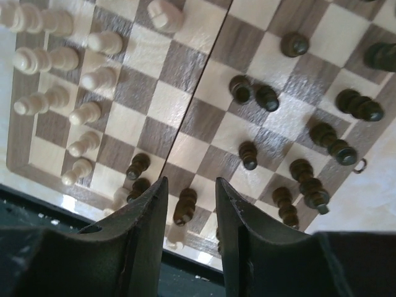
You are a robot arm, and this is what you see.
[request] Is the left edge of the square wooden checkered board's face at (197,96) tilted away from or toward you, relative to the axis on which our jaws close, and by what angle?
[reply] away by 7 degrees
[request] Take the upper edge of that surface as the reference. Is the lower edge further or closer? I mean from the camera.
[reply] further
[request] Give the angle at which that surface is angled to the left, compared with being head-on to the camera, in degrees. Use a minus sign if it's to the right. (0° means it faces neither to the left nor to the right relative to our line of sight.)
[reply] 7
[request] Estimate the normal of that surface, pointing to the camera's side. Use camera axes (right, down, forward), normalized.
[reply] (-0.11, 0.39, -0.92)
